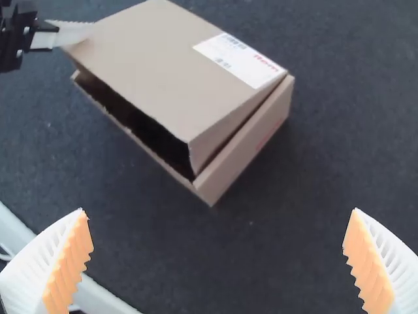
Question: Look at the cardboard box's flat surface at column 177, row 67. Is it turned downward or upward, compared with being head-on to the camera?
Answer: Up.

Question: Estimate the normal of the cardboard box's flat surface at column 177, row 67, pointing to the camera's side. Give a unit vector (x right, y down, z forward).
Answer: x=0.08, y=-0.57, z=-0.82

